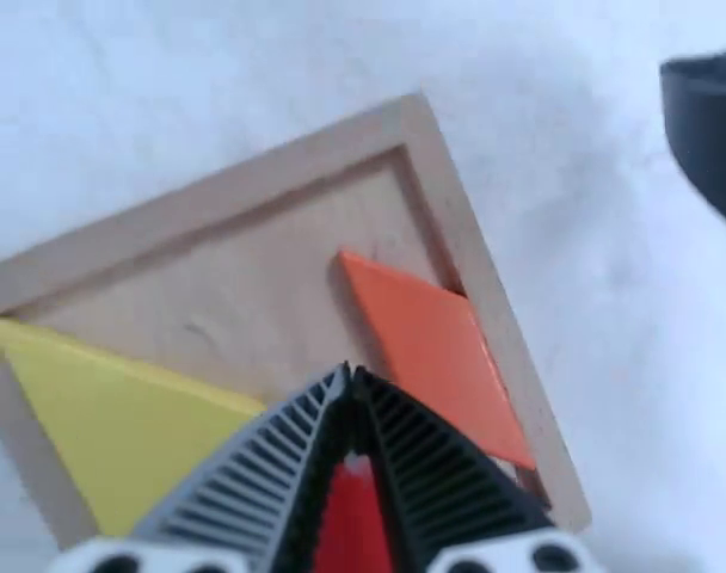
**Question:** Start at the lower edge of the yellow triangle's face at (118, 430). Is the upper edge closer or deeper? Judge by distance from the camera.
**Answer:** Closer

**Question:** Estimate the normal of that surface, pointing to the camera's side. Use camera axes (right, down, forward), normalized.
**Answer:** (0.07, 0.07, -1.00)

